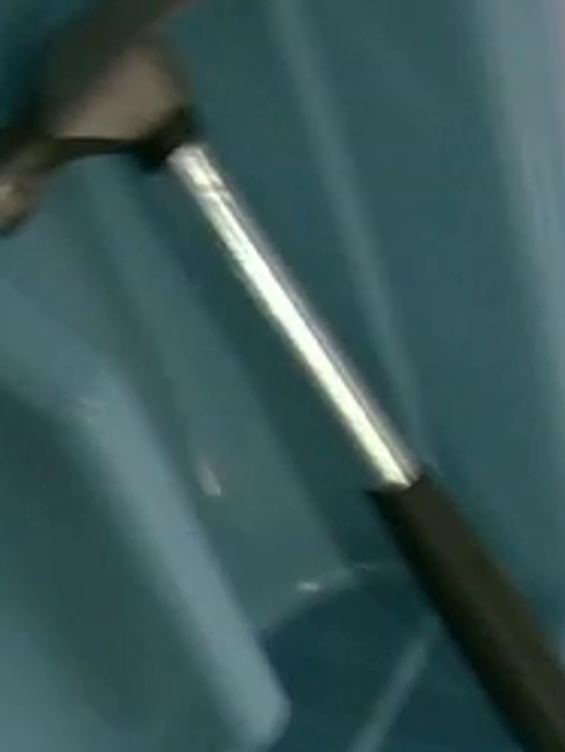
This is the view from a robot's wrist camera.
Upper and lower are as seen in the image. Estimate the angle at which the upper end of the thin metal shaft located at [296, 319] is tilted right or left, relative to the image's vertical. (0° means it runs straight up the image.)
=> 34 degrees left.
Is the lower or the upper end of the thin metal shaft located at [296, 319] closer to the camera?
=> Upper.
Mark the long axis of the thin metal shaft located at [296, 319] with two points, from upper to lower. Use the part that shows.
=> [178, 145] and [408, 486]
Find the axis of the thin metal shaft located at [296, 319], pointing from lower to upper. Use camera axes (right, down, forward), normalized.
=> [-0.56, -0.77, -0.32]
